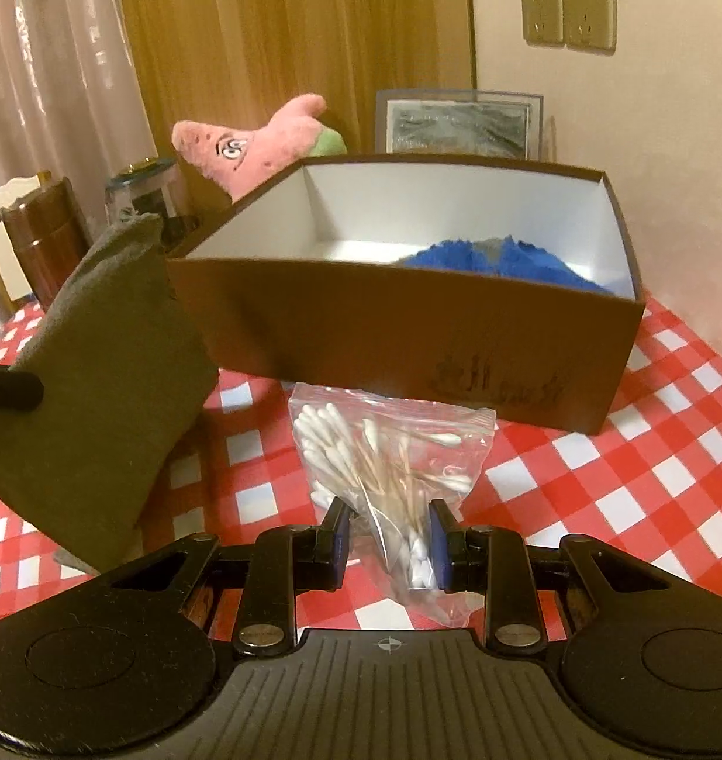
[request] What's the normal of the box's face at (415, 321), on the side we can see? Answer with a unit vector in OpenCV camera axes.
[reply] (-0.35, 0.70, -0.62)
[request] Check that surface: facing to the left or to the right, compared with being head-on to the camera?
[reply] left
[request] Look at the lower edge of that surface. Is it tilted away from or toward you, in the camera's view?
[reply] away
